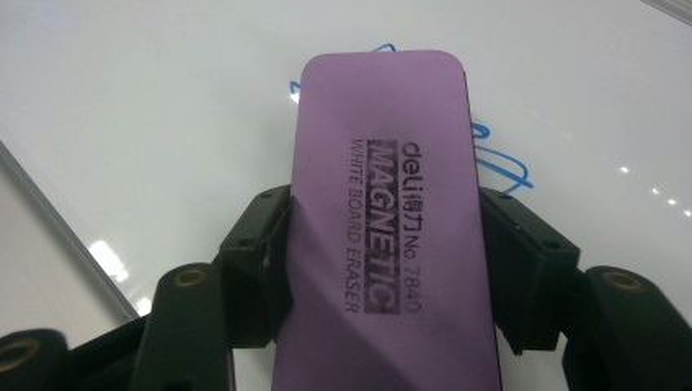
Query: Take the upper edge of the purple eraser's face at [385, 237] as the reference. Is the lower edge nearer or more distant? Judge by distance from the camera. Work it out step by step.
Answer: Normal (right, down, forward): x=-0.07, y=-0.28, z=-0.96
Result: nearer
